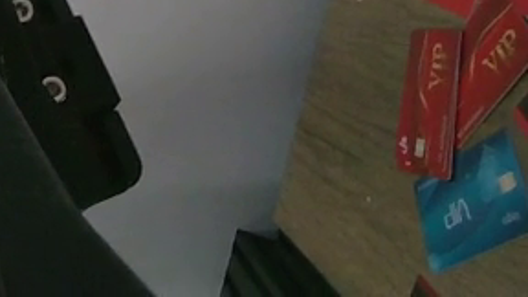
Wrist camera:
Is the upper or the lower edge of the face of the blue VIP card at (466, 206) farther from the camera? The upper edge
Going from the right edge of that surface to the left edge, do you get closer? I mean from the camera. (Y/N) N
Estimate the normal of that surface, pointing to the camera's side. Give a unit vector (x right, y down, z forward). x=-0.90, y=-0.22, z=-0.37
